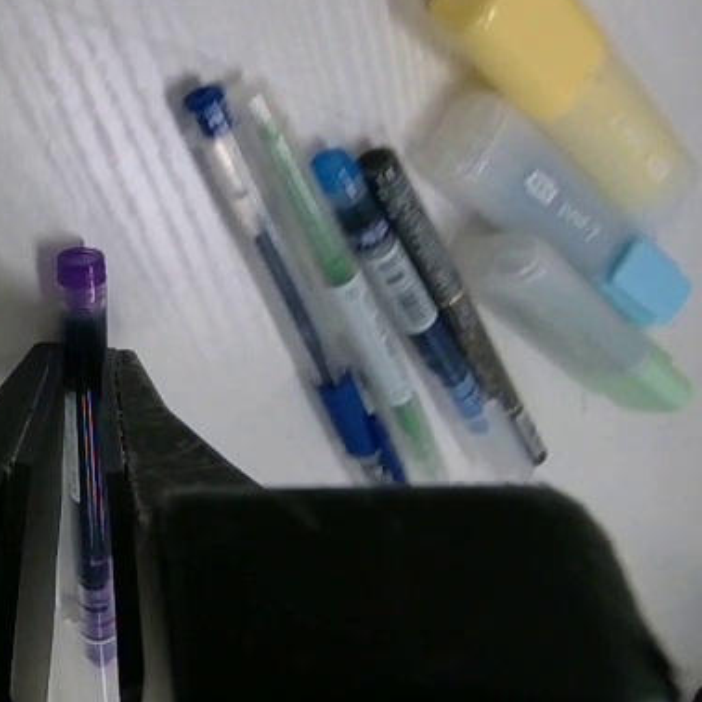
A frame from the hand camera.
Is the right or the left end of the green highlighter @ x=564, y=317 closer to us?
the left end
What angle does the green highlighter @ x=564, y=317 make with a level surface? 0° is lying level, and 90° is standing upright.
4°
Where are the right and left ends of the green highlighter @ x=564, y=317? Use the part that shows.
x=676, y=412 and x=466, y=235
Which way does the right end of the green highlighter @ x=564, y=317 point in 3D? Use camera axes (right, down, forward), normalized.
(0.57, 0.35, 0.74)
